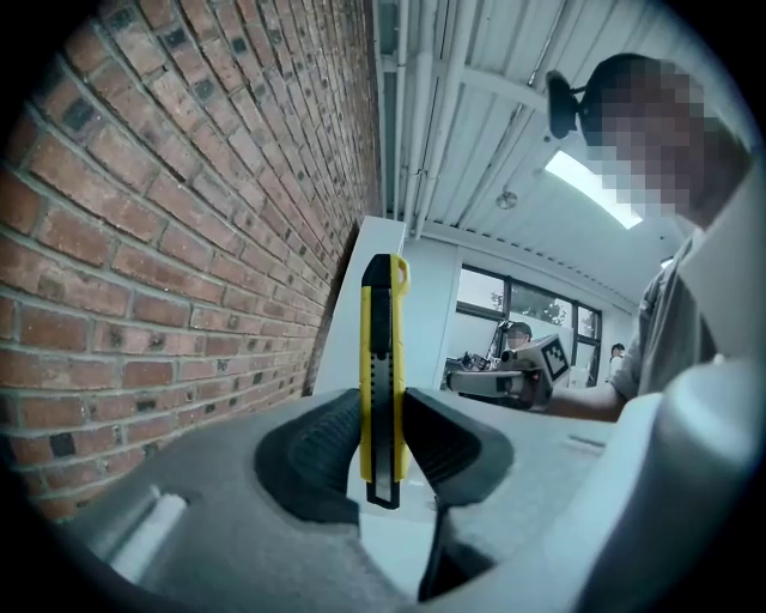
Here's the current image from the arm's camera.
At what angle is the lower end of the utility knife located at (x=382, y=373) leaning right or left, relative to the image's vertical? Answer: 1° right
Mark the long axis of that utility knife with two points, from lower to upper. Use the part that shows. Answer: (x=384, y=509) and (x=380, y=254)
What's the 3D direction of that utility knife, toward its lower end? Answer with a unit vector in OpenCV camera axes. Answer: [0.02, 0.95, -0.31]
